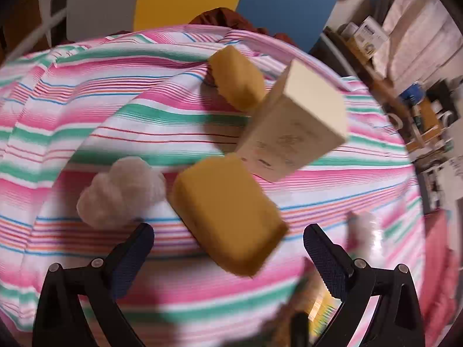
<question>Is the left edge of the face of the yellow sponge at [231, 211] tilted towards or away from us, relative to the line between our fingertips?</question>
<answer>Towards</answer>
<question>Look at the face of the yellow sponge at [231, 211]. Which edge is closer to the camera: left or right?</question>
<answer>Left</answer>
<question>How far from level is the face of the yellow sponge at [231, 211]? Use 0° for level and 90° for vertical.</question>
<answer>11°</answer>
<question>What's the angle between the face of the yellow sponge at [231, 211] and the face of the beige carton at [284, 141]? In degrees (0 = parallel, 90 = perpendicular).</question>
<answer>85°</answer>
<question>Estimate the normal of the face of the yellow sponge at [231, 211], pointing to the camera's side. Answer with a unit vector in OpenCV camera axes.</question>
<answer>[0.42, -0.19, -0.89]</answer>
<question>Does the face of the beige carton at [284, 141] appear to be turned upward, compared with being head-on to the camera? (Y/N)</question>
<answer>N</answer>
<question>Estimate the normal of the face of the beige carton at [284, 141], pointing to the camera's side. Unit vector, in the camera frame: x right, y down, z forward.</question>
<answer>[-0.35, 0.83, -0.44]</answer>
